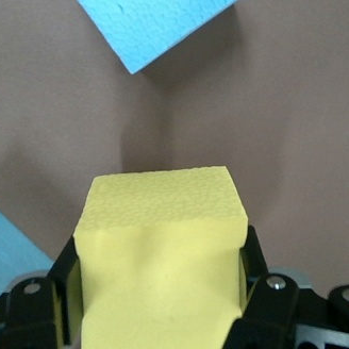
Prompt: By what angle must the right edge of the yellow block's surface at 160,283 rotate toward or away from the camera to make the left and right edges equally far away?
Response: Turn it toward the camera by 2 deg.

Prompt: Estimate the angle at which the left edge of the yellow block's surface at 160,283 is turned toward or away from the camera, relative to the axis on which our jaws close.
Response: Toward the camera by 5 deg.

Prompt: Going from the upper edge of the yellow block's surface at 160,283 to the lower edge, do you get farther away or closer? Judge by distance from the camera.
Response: Farther away.

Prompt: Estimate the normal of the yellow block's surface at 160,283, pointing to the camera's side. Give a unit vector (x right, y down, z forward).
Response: (0.05, 0.23, -0.97)

